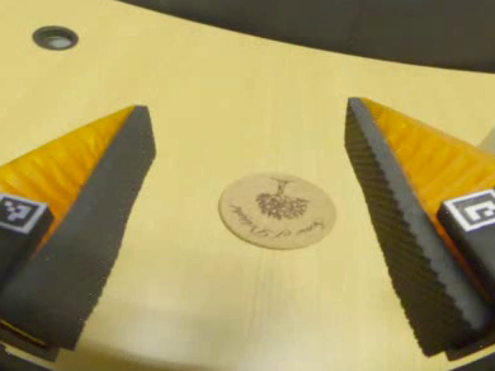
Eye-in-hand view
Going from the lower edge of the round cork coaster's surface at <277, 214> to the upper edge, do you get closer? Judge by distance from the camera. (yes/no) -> No.
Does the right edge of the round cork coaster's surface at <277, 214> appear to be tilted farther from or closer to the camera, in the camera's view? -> Farther.
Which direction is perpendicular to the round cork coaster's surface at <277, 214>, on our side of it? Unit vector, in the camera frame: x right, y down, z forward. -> x=0.21, y=-0.55, z=-0.81
